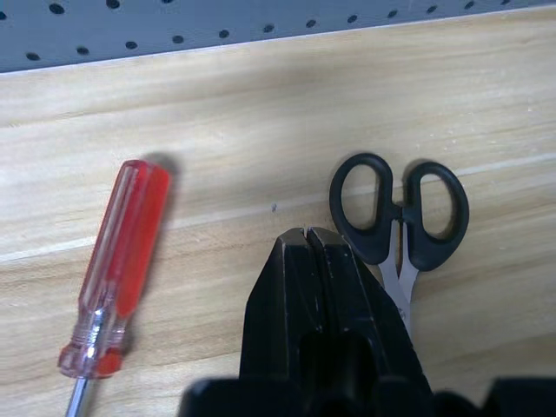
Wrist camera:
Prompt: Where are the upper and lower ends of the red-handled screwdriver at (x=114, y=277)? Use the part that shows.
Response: (x=146, y=161) and (x=77, y=416)

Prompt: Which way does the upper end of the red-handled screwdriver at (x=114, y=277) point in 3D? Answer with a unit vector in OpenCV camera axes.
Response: (0.15, -0.95, 0.27)

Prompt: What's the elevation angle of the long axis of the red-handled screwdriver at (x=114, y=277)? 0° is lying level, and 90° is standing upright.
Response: 3°

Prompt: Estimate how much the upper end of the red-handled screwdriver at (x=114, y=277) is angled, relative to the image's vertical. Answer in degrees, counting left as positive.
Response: -15

